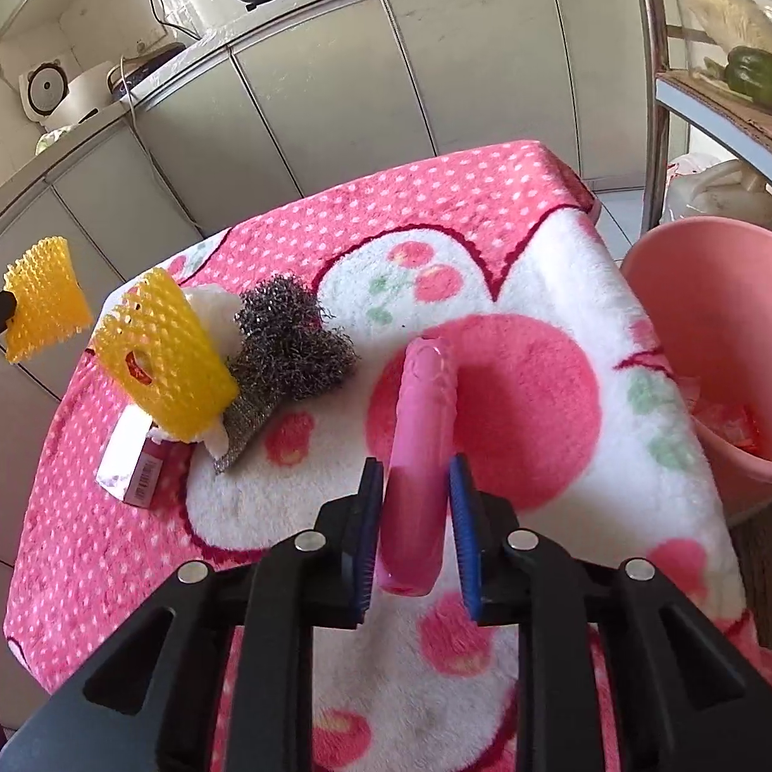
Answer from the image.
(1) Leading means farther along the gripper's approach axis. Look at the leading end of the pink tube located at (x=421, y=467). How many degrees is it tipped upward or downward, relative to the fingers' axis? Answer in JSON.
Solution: {"direction": "up", "degrees": 29}
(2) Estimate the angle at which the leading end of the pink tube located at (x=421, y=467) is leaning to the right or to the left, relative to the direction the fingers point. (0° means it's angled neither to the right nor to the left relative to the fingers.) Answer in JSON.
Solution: {"direction": "right", "degrees": 7}
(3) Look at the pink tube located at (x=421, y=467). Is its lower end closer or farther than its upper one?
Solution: closer
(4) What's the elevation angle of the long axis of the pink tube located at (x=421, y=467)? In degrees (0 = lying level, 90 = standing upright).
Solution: 10 degrees
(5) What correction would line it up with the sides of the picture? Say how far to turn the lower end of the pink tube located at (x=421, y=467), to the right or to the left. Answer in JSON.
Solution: {"turn": "right", "degrees": 6}
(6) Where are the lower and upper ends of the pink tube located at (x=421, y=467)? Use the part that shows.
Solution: (x=406, y=595) and (x=435, y=338)
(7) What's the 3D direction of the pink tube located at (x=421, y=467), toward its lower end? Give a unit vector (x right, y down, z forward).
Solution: [-0.15, 0.72, -0.67]
